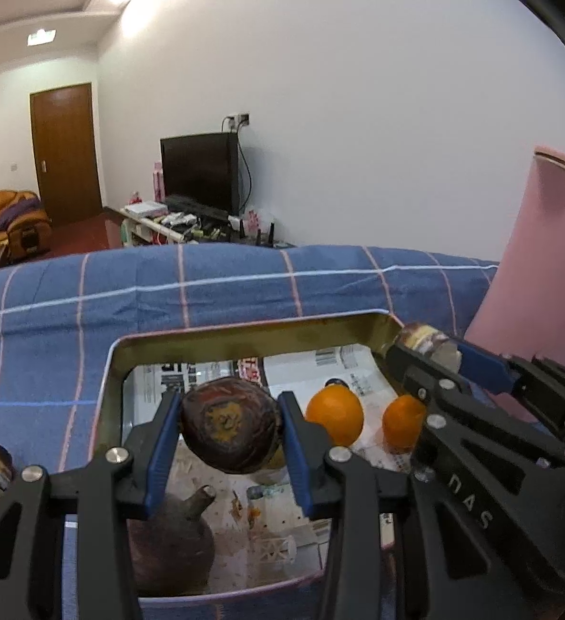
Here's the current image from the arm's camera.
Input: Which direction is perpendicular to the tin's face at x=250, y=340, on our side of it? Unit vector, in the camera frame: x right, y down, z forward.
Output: x=0.31, y=0.61, z=-0.73
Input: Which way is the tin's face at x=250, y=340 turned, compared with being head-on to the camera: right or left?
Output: right
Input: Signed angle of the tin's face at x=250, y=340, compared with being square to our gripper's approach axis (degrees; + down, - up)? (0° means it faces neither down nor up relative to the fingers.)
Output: 26
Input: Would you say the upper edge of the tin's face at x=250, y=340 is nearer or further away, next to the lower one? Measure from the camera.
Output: nearer
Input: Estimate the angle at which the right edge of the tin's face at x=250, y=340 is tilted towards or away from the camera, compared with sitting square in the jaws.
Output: away by 9°
